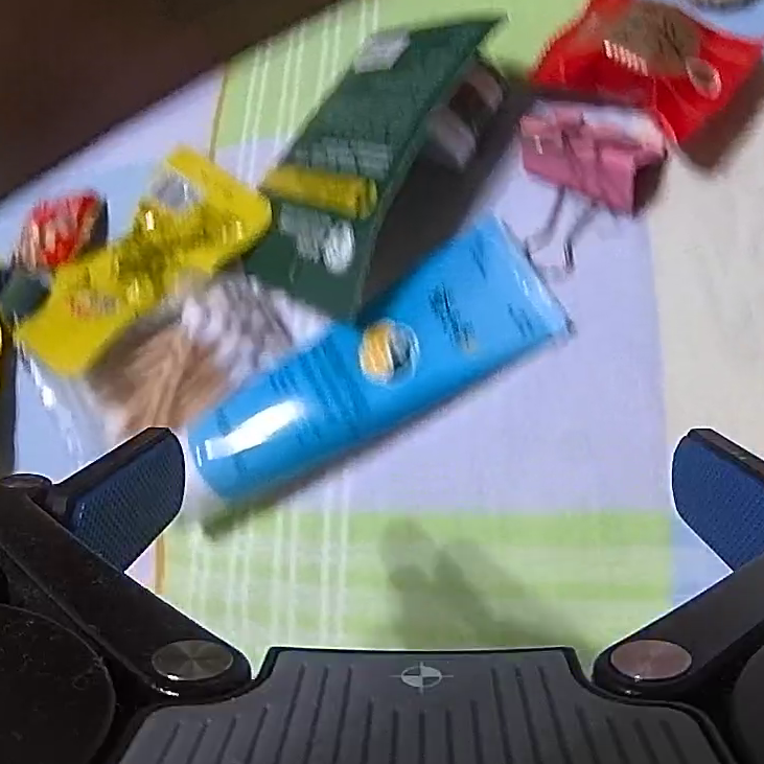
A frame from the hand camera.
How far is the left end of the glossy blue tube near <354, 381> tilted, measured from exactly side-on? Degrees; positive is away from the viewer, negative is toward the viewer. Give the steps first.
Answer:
Ends: left <176, 498>; right <530, 261>
Axis, right to left (right, down, forward): [-0.83, 0.56, 0.02]
Result: 3
